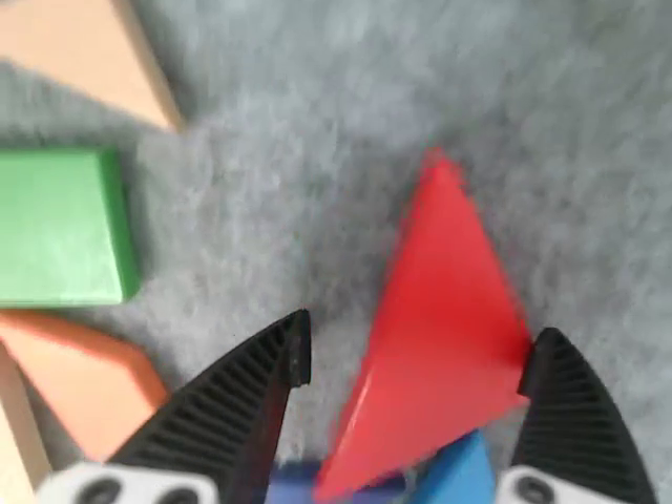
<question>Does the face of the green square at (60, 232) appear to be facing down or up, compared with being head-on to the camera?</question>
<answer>down</answer>
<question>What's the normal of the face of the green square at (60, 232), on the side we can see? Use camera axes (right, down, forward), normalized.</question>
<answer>(0.03, 0.39, -0.92)</answer>
